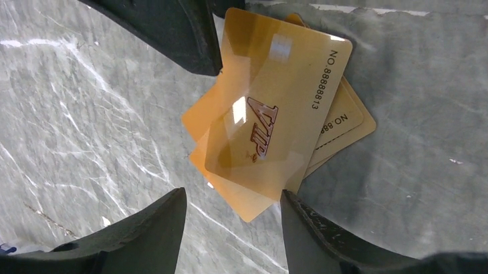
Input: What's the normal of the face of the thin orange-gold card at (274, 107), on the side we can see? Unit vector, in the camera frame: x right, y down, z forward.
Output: (-0.46, 0.31, -0.83)
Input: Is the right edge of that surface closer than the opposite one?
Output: Yes.
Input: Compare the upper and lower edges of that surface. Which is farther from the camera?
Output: The lower edge.
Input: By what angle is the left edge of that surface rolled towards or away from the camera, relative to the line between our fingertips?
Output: 27° away from the camera.
